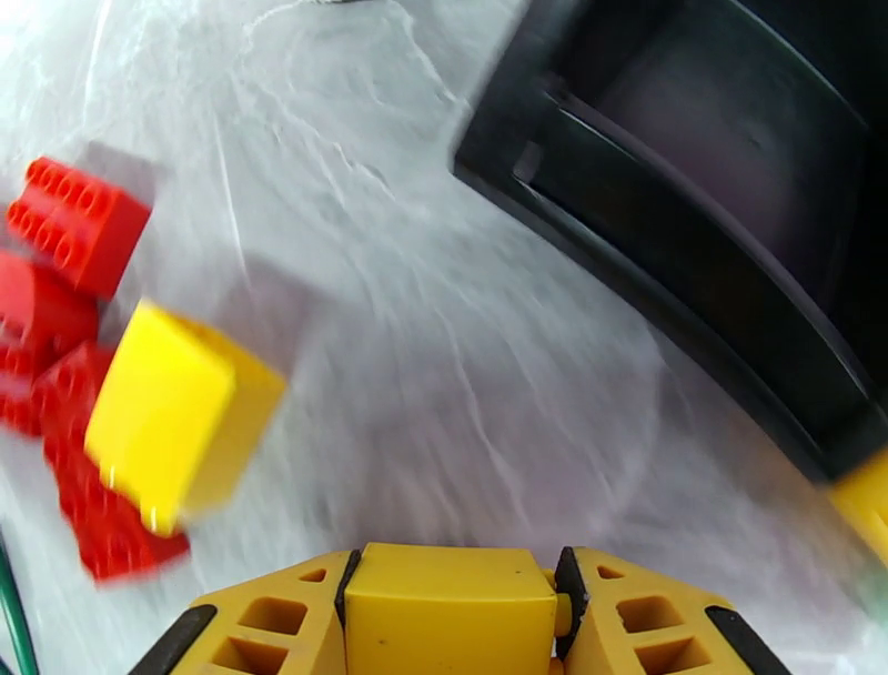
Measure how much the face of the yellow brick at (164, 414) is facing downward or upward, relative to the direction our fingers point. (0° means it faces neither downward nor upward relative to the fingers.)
up by 34°
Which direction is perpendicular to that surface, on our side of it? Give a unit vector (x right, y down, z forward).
[-0.03, -0.13, -0.99]
